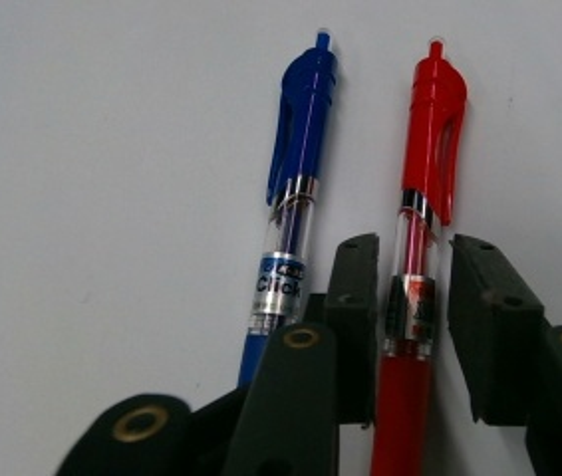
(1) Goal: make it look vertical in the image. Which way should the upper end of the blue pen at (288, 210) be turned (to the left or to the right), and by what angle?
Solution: Turn it 9 degrees left.
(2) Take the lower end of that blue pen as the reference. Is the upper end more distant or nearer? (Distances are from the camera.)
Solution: More distant.
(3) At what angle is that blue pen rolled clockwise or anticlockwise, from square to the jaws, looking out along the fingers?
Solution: 5 degrees clockwise.
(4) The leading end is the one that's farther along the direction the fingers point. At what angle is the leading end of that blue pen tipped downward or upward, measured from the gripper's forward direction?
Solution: 52 degrees up.
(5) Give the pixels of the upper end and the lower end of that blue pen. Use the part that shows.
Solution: (316, 30) and (261, 386)
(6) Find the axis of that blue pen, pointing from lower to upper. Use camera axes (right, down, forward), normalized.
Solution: [0.14, -0.94, 0.32]
